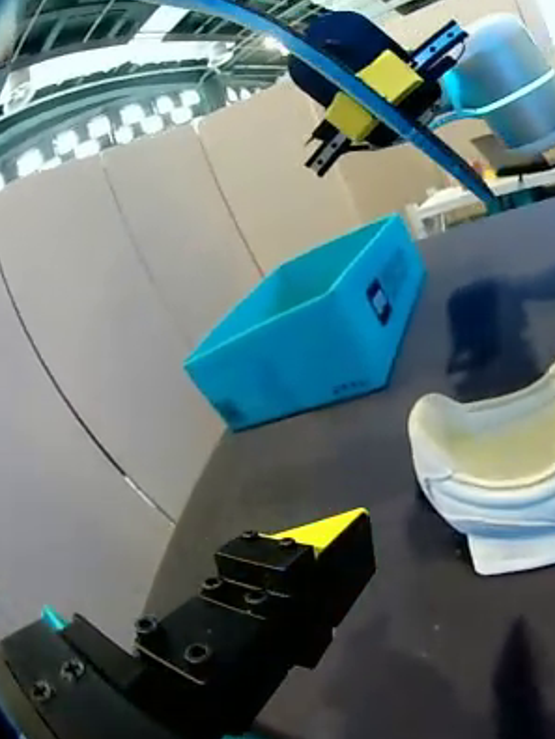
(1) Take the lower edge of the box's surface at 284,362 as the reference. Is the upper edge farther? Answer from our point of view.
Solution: No.
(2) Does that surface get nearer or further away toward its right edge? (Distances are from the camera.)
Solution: Nearer.
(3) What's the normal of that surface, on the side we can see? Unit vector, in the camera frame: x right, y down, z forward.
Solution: [-0.39, 0.61, -0.69]
